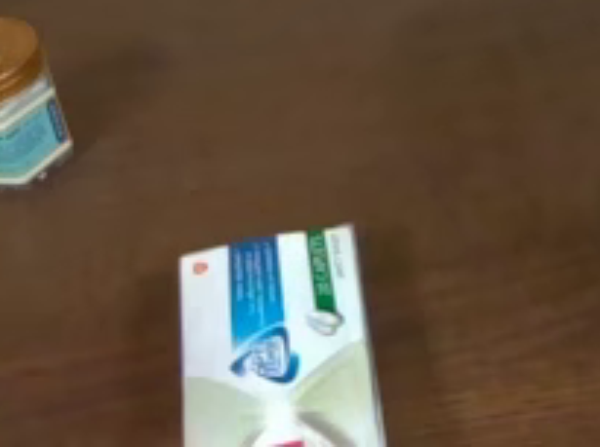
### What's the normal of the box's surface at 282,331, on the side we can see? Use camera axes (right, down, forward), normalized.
[-0.13, -0.68, -0.72]

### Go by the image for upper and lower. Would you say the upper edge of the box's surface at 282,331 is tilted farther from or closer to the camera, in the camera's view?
farther

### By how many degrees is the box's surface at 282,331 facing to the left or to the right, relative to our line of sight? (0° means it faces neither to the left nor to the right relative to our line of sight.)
10° left

